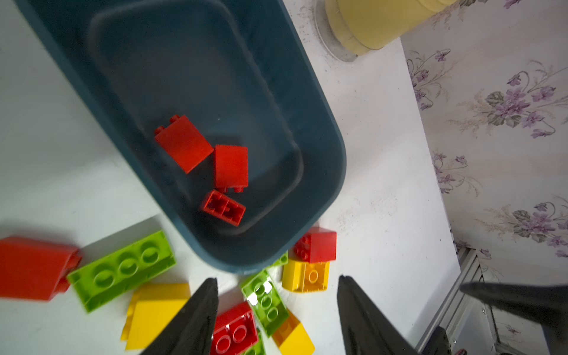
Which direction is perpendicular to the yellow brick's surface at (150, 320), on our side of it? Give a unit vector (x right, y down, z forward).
x=0.48, y=-0.01, z=-0.88
